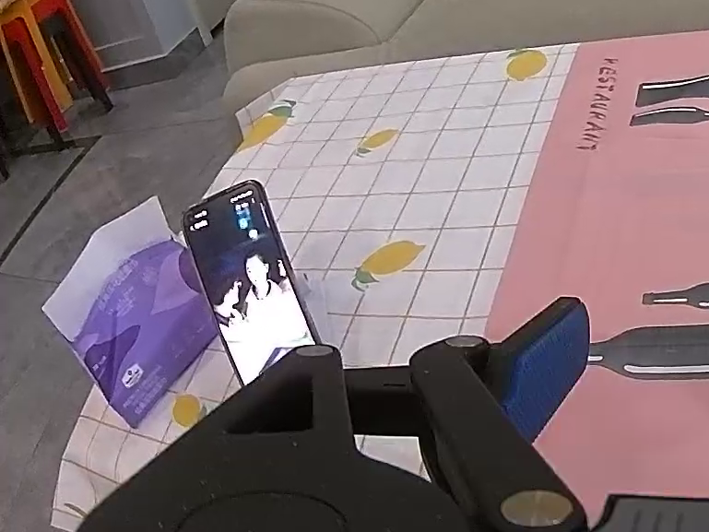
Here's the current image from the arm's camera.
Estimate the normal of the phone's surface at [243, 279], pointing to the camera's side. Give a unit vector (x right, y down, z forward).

(-0.20, 0.01, -0.98)

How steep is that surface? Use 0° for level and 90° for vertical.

48 degrees

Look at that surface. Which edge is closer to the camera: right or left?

Right

